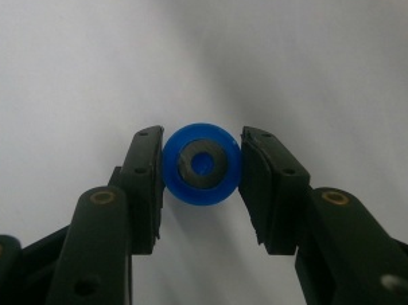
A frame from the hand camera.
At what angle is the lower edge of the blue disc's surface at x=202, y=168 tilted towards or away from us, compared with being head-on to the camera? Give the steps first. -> Normal (right, down, forward): [0.04, 0.17, -0.99]
Result: Away from us by 13 degrees.
